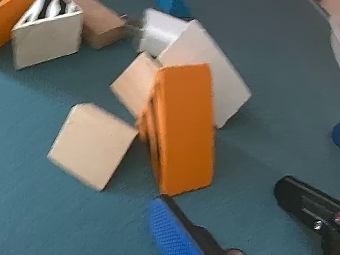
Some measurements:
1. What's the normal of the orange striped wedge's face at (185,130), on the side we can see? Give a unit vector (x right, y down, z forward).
[0.44, 0.15, -0.88]
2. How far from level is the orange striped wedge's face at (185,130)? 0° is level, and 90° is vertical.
43°
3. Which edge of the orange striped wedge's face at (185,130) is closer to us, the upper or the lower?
Upper
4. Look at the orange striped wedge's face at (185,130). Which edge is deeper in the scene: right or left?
Right
